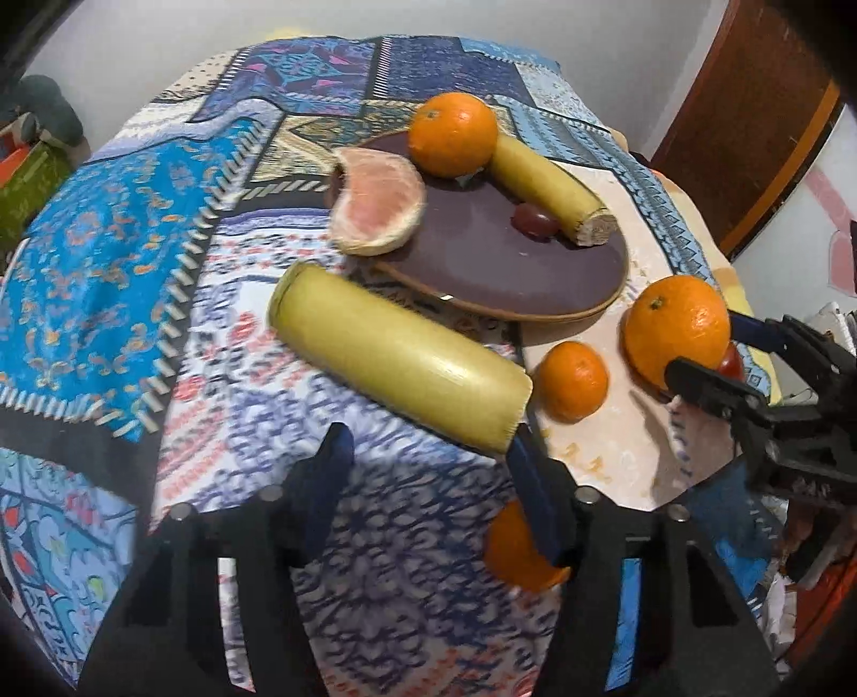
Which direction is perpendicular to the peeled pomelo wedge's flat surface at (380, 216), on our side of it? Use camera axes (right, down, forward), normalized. (0.48, -0.40, -0.78)
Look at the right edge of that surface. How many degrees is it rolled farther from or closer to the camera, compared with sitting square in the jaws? farther by 28 degrees
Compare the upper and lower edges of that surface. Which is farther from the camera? upper
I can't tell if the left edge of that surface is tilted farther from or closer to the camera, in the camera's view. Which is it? closer
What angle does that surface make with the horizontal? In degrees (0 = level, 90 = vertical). 20 degrees
